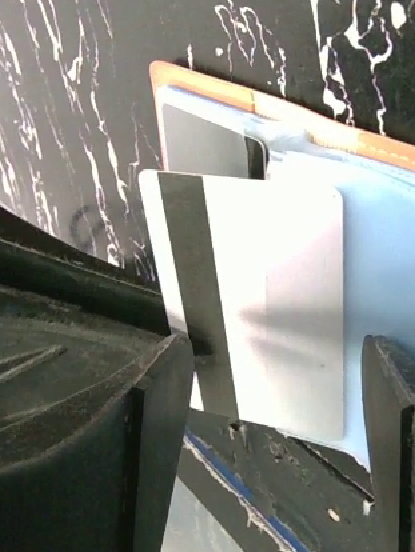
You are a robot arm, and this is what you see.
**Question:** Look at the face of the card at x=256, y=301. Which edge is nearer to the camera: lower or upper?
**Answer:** upper

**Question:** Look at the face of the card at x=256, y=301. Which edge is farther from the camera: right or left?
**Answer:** left

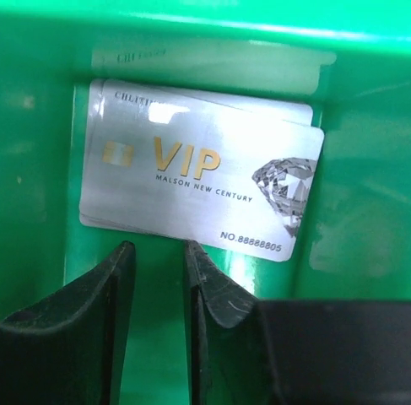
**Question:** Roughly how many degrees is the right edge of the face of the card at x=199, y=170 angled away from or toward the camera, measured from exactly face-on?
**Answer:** away by 2 degrees

